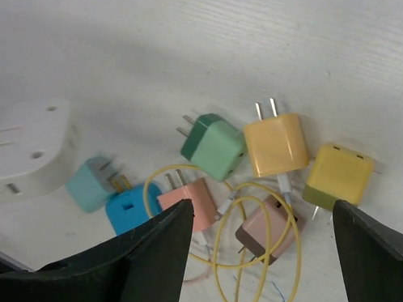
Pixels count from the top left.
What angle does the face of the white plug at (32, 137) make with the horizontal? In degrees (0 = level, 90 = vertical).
60 degrees

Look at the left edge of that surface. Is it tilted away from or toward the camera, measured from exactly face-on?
away

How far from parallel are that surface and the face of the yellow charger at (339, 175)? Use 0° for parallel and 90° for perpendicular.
53 degrees

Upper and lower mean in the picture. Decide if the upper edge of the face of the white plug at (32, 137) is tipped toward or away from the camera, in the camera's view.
away

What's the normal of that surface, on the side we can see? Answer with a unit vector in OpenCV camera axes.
x=-0.16, y=-0.73, z=-0.66

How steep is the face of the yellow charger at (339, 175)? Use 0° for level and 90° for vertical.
7 degrees

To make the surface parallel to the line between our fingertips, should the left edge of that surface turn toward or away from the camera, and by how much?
turn it 17 degrees toward the camera

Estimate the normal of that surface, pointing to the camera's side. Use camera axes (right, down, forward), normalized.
x=-0.48, y=0.07, z=-0.87

